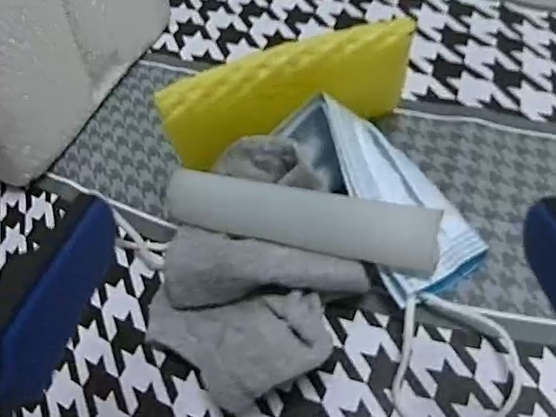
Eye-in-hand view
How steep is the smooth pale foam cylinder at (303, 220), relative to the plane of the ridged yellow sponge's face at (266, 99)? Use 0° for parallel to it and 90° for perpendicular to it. 38°.
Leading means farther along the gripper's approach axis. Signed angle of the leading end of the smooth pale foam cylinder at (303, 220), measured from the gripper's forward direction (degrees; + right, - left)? -73
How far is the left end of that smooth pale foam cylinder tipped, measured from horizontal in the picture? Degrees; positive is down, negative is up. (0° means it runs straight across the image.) -12
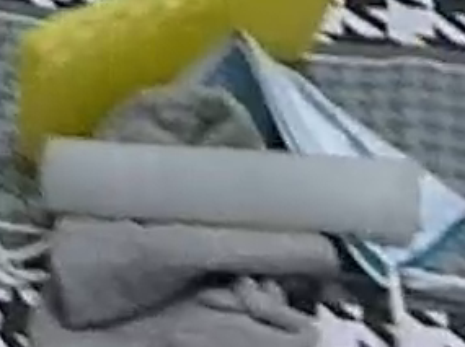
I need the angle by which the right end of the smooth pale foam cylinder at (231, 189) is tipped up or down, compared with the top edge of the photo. Down by 5°.
